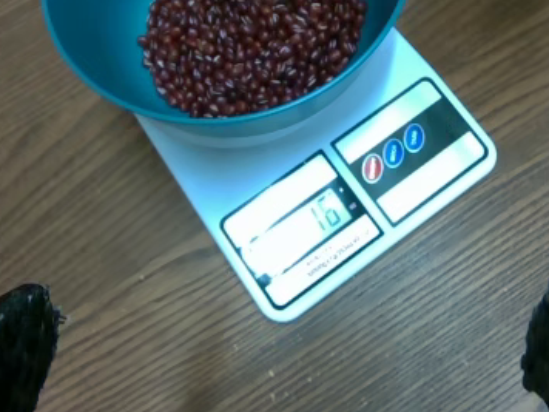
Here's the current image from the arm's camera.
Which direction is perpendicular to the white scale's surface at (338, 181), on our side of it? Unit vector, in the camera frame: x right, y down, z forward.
x=-0.07, y=-0.11, z=-0.99
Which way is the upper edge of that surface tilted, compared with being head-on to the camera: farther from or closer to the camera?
farther from the camera
